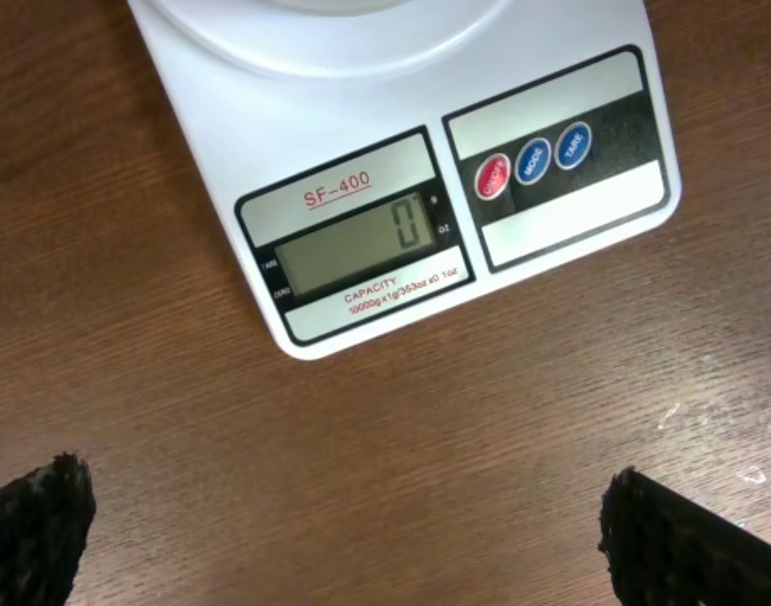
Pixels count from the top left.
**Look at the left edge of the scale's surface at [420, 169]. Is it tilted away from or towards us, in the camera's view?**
towards

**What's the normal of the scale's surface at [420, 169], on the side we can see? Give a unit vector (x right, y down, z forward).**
[0.12, 0.24, -0.96]

